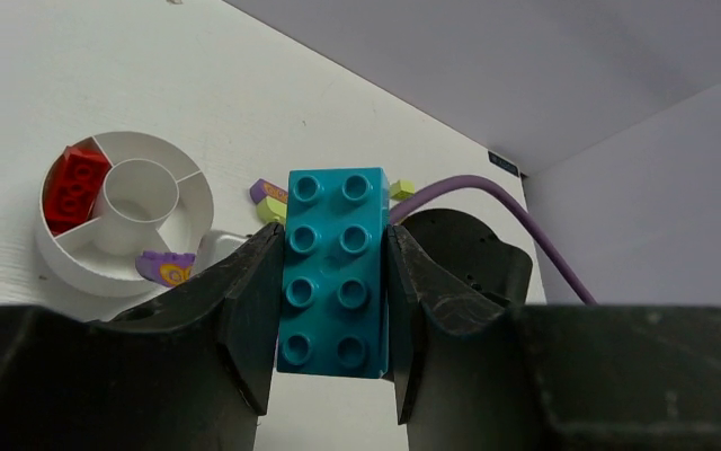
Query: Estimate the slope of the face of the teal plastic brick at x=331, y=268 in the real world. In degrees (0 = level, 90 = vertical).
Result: 45°.
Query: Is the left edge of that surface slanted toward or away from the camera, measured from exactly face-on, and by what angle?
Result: 11° away.
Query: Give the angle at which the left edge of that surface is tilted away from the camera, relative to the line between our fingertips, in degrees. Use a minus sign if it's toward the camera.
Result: 8
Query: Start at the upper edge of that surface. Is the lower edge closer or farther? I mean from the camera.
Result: Closer.
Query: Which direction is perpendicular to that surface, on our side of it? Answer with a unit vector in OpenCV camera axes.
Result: [-0.13, -0.25, -0.96]
